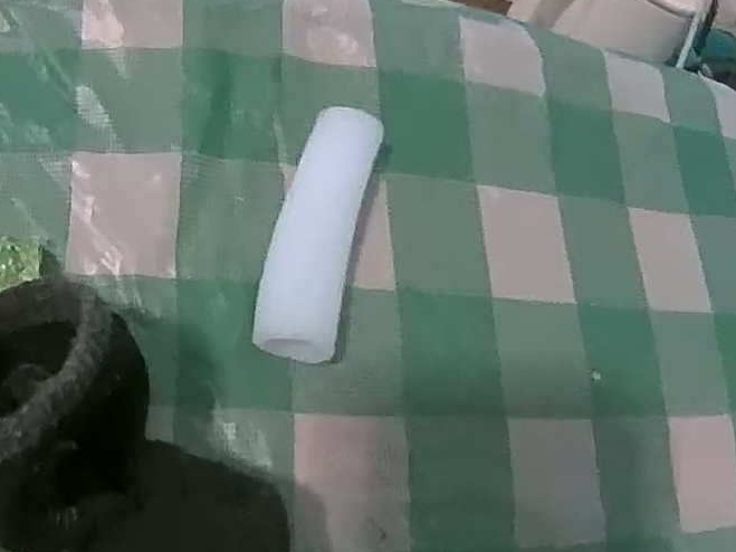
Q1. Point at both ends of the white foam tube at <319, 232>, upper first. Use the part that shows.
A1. <354, 107> and <280, 357>

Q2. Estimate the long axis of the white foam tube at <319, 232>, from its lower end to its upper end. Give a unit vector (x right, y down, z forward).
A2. [0.26, -0.89, 0.37]

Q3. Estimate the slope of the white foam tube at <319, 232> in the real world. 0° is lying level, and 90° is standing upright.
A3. 10°.

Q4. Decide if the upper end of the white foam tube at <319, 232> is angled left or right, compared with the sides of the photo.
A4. Right.

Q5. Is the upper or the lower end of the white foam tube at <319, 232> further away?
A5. The upper end.

